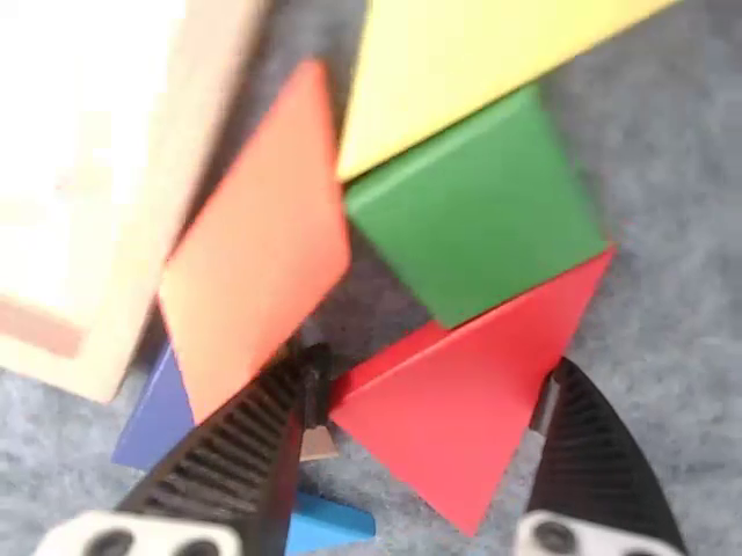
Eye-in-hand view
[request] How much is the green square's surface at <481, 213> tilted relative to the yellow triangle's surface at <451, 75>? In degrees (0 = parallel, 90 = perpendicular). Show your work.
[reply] Normal (right, down, forward): (0.00, 0.58, -0.81)
Other normal: (-0.08, 0.49, -0.87)
Result: 8 deg
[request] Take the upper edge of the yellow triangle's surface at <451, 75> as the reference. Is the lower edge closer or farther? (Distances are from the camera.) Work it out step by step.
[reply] Normal (right, down, forward): (-0.08, 0.49, -0.87)
Result: farther
